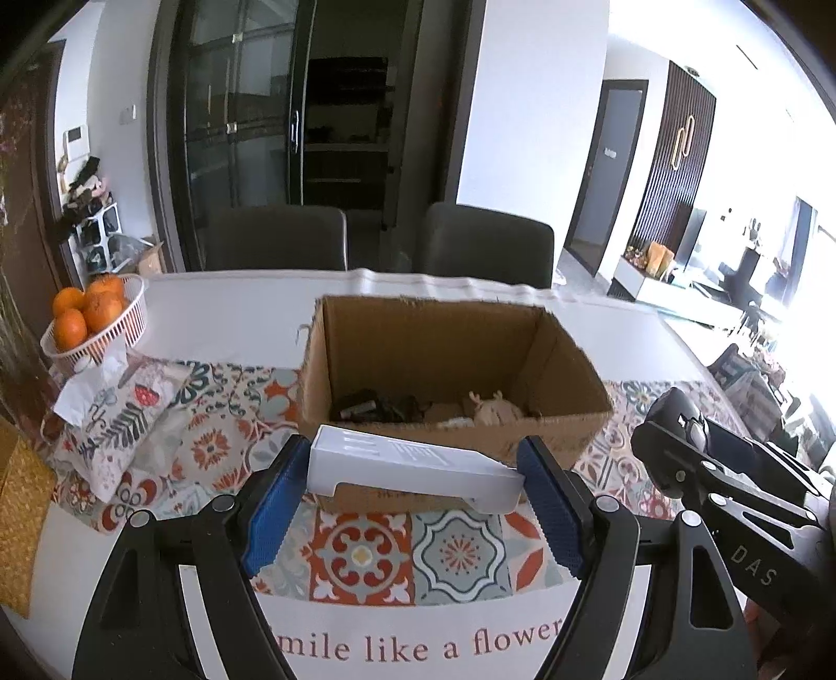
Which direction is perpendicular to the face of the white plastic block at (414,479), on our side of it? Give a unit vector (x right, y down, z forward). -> (0.10, 0.15, -0.98)
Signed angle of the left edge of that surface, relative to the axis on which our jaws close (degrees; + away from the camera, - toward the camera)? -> -4
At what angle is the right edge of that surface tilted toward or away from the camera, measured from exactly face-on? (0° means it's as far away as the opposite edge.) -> 6 deg away from the camera
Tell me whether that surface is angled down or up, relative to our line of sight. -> down
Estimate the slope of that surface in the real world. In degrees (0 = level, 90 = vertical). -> 60 deg
